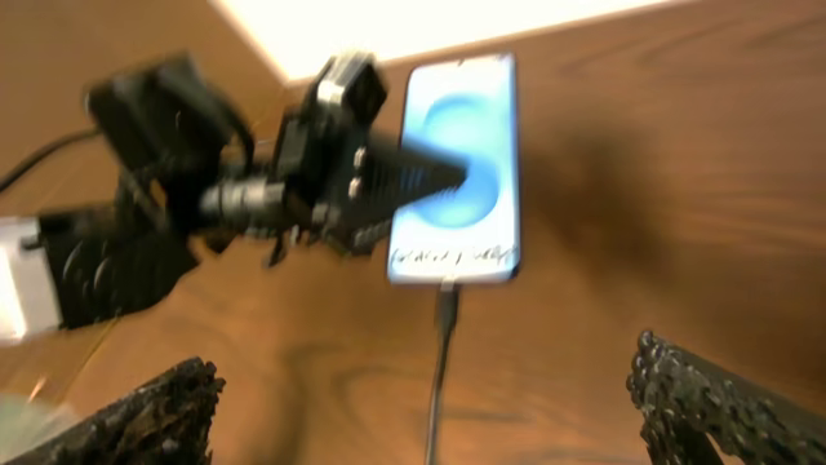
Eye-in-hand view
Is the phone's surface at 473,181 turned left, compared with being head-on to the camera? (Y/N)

Y

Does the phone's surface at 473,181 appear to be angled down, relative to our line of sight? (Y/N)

N

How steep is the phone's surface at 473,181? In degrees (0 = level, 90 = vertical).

16°

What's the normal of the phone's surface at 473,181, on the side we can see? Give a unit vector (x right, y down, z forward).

[-0.28, -0.42, -0.86]

